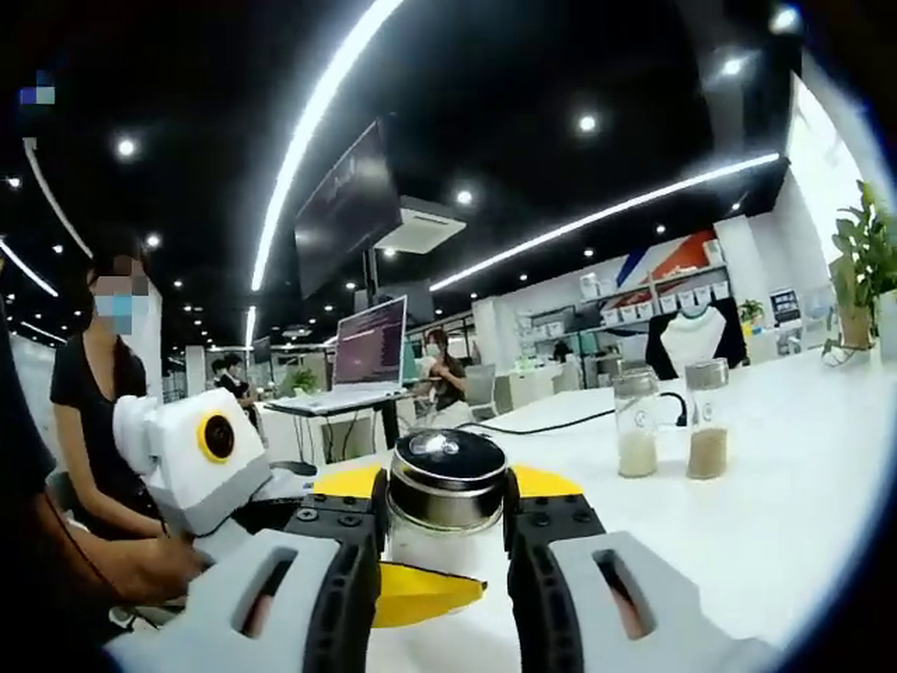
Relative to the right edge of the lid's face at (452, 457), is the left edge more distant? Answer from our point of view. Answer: no
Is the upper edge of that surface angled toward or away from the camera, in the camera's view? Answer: away from the camera
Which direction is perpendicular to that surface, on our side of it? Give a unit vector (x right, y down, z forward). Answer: [0.12, -0.98, -0.14]
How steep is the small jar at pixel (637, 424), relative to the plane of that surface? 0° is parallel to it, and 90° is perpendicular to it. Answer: 71 degrees
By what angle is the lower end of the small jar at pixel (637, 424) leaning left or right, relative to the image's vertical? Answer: 1 degree right
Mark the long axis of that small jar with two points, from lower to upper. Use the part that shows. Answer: (636, 476) and (634, 371)
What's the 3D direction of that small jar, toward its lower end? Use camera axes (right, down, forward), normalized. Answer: [0.11, 0.99, -0.10]
